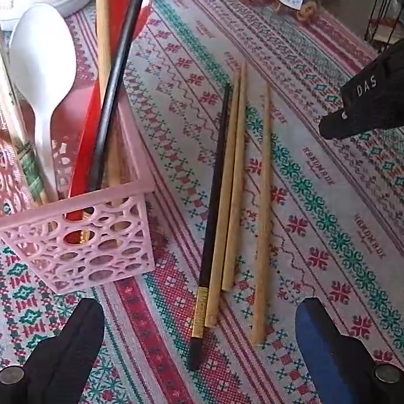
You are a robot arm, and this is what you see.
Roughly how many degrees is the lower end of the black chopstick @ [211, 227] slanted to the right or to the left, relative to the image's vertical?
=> 7 degrees to the left
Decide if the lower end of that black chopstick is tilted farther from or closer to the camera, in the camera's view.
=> Closer to the camera
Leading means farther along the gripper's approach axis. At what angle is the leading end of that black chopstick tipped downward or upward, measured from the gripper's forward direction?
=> 44 degrees upward
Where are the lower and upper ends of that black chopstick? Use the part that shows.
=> [192, 370] and [228, 83]
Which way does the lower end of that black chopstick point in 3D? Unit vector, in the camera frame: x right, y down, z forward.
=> (-0.12, 0.83, -0.54)
